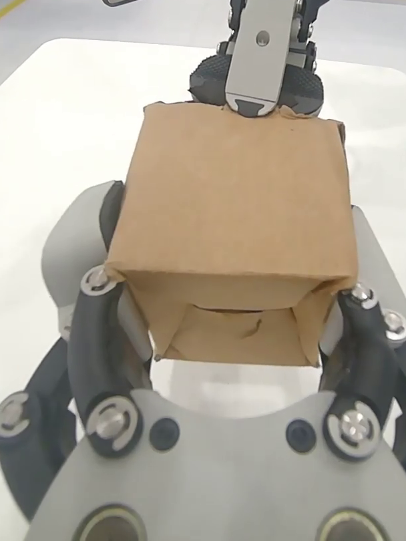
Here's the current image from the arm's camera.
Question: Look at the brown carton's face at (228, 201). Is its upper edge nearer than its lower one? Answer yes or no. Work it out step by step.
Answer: Normal (right, down, forward): (-0.06, -0.44, -0.90)
Result: no

